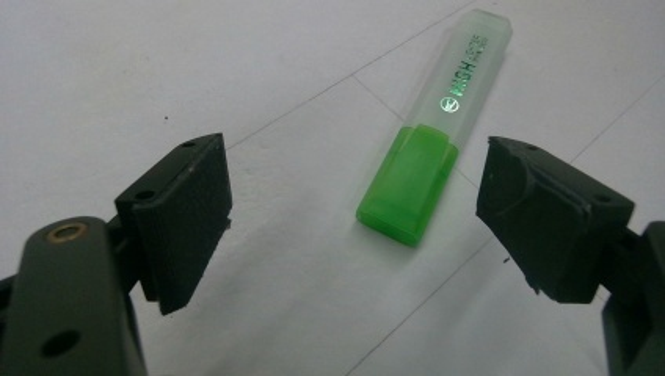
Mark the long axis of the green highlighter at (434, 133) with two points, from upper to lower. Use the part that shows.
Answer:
(495, 14) and (382, 233)
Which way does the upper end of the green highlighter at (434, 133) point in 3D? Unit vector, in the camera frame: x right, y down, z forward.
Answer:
[0.49, -0.78, 0.38]
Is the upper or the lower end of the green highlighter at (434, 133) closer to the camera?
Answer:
The lower end.
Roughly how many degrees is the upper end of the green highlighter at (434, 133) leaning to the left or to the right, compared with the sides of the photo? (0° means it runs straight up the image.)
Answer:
To the right by 27°.
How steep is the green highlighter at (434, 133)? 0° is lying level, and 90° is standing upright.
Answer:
0°.
